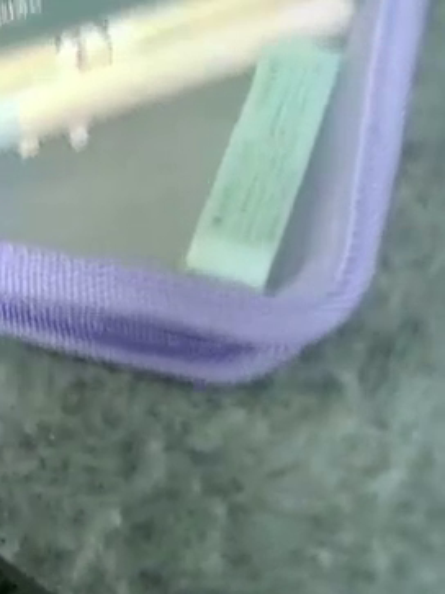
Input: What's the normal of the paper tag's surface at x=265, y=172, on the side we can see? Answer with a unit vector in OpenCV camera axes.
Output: [0.22, -0.43, -0.88]
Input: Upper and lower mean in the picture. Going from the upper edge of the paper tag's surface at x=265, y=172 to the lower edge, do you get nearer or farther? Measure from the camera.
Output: Nearer
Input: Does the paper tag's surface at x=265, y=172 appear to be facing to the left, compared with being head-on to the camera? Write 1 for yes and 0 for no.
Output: 0
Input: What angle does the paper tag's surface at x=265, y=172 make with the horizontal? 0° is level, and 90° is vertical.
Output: 2 deg
